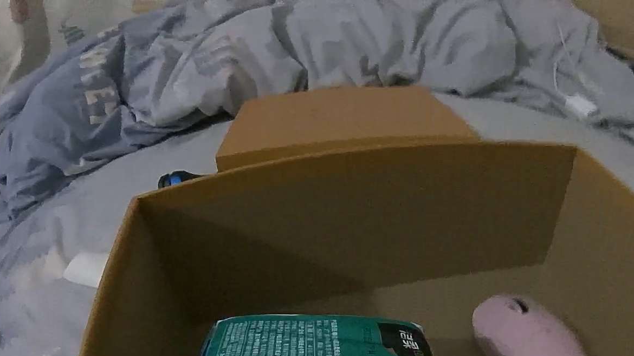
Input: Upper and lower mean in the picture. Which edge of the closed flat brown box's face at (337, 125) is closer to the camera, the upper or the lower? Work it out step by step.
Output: Normal (right, down, forward): (-0.11, -0.89, -0.45)
Result: lower
